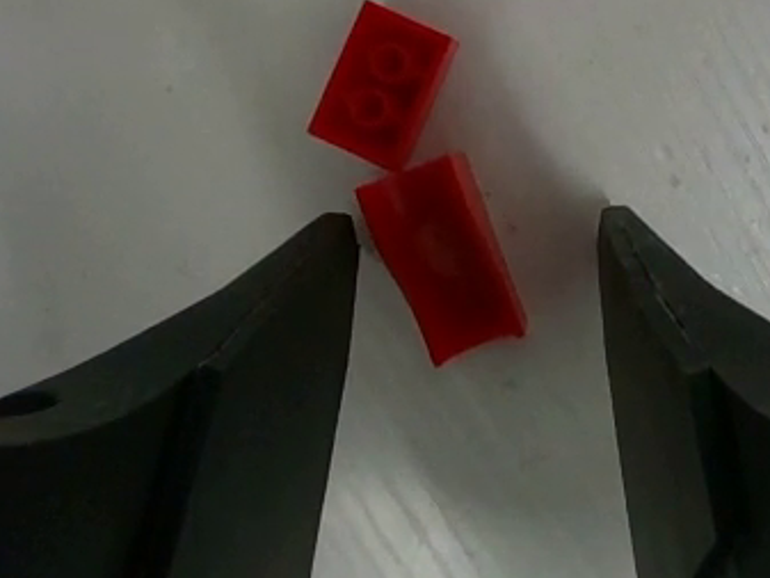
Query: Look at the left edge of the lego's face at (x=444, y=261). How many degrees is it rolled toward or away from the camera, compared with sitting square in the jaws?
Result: 9° toward
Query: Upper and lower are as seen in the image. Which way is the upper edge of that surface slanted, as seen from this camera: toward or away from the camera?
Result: Toward
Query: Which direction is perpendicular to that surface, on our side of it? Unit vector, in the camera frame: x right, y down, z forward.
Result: x=0.02, y=0.34, z=-0.94
